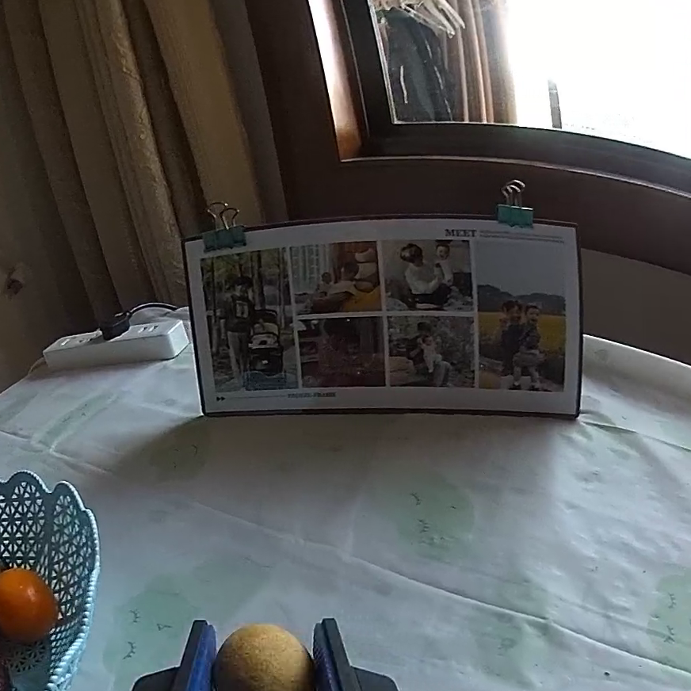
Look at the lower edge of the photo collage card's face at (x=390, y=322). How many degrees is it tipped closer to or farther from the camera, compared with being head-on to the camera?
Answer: Farther from the camera by 3°
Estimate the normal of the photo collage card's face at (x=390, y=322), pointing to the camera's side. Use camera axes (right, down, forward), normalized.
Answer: (-0.12, 0.10, -0.99)
